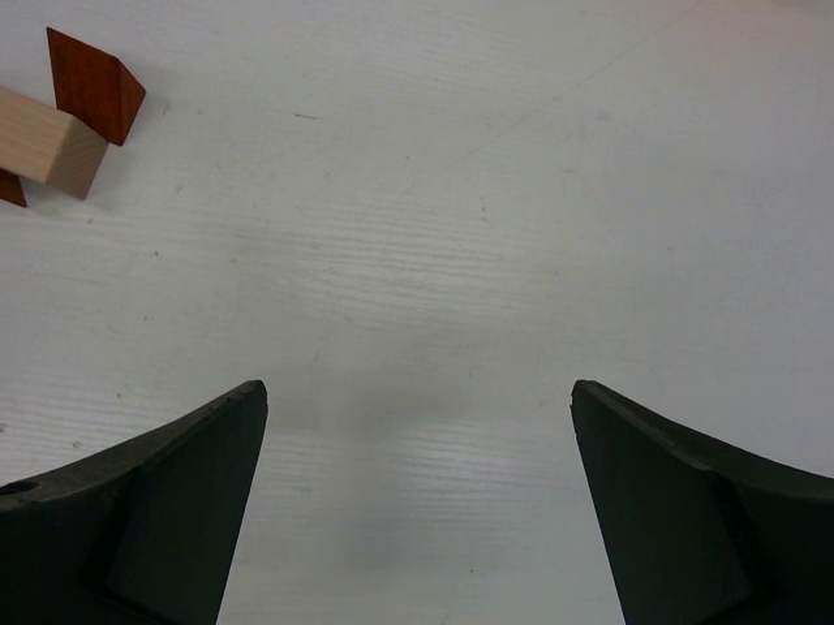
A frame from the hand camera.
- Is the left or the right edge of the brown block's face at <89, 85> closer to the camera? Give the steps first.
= Normal (right, down, forward): (-0.11, 0.58, -0.81)
Result: right
